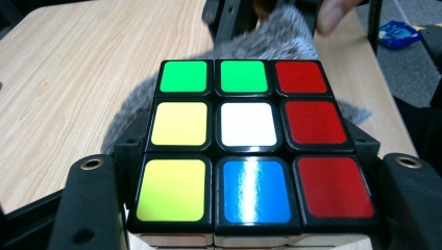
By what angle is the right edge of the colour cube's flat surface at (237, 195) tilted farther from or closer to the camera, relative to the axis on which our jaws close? Closer by 1°
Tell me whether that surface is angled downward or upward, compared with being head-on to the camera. Up
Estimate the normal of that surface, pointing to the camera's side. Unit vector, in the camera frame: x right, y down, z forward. [-0.02, -0.56, -0.83]
